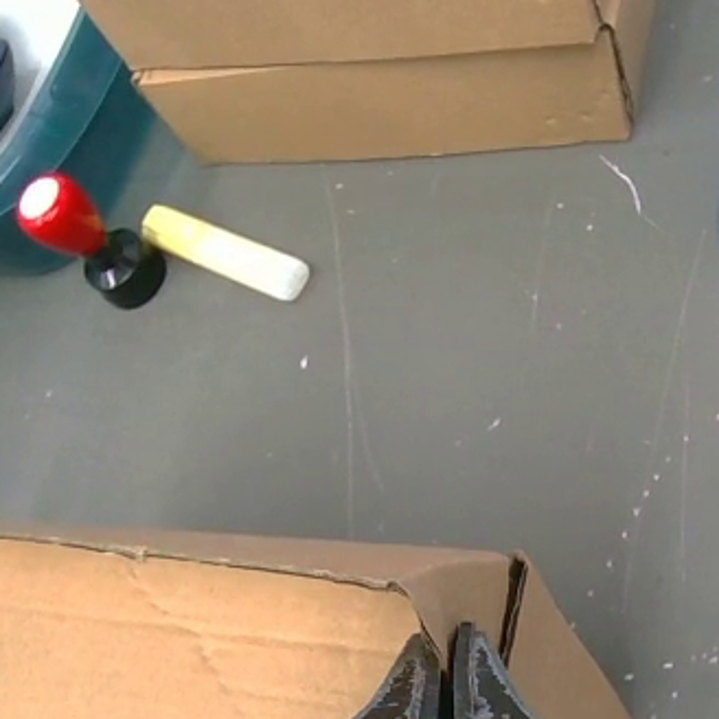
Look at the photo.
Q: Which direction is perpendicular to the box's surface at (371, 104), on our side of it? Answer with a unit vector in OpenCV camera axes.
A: x=-0.29, y=0.85, z=-0.44
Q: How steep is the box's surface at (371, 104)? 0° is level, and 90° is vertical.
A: 86 degrees.
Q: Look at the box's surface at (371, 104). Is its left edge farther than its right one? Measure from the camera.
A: Yes.
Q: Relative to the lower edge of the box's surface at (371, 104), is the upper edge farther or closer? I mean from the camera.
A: Closer.
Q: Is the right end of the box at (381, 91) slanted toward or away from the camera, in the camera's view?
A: Toward.
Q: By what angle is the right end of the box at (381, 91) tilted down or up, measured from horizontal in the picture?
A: Down by 1 degree.
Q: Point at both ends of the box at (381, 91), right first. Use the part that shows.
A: (647, 95) and (101, 89)
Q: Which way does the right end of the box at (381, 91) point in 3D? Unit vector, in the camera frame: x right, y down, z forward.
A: x=0.90, y=0.09, z=-0.43
